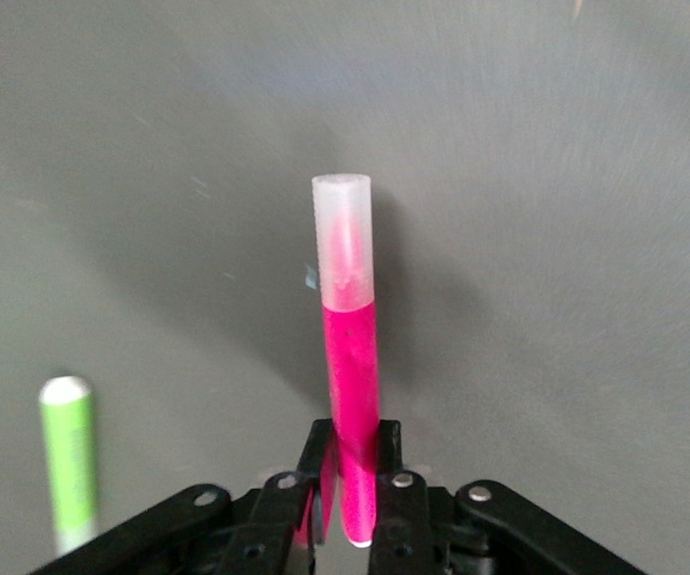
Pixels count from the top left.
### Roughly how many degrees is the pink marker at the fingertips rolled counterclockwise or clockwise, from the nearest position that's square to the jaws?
1° counterclockwise

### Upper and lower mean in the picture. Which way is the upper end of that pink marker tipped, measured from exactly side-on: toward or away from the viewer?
toward the viewer

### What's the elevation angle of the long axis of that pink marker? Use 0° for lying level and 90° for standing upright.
2°

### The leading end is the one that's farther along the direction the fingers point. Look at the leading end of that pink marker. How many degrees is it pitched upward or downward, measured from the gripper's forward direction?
74° downward

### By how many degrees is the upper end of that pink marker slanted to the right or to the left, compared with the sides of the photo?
4° to the left

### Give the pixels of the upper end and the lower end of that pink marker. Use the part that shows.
[339, 174] and [363, 546]

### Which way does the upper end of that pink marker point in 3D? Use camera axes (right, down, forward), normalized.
[-0.06, -0.94, -0.34]

